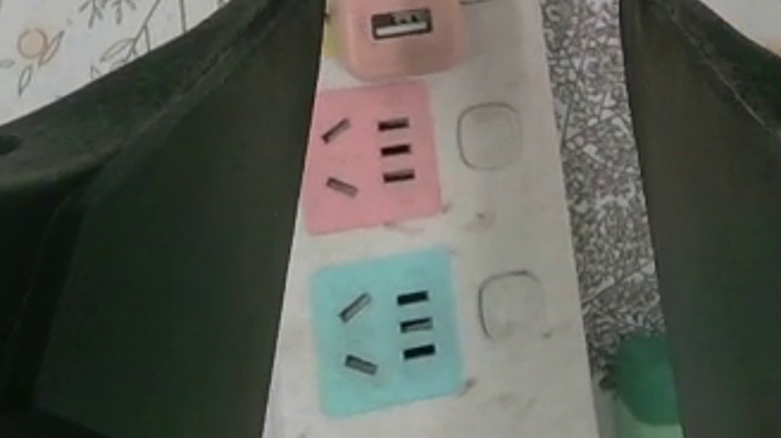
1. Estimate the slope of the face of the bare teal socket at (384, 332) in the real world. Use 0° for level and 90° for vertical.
0 degrees
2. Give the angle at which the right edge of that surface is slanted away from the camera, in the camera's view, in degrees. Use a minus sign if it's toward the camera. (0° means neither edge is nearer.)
5
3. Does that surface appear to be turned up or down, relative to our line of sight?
down
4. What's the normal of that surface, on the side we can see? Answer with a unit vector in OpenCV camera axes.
(0.08, 0.18, -0.98)
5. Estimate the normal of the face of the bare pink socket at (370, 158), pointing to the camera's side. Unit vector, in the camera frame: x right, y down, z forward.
(0.09, 0.18, -0.98)
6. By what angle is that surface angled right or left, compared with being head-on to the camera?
4 degrees right
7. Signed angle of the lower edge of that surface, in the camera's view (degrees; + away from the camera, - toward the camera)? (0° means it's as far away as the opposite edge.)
7
